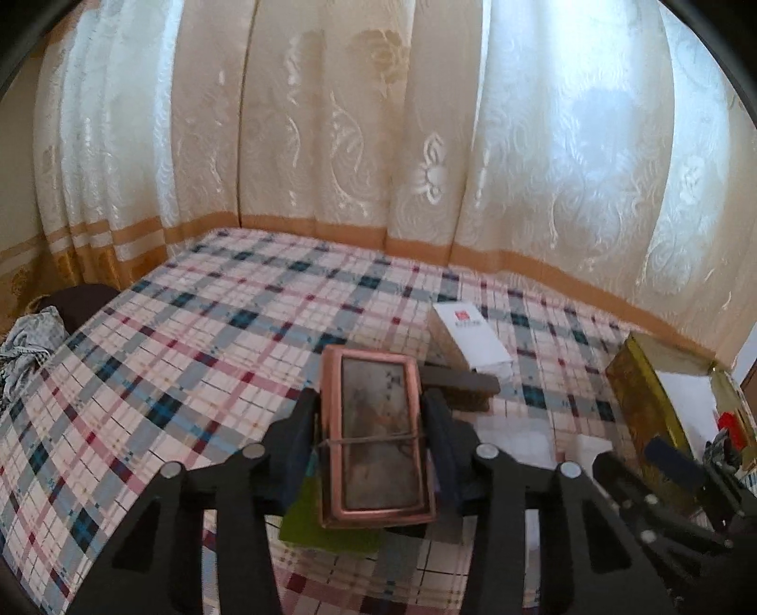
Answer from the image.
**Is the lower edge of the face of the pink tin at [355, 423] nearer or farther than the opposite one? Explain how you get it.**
Normal (right, down, forward): x=0.28, y=-0.63, z=-0.73
Result: nearer

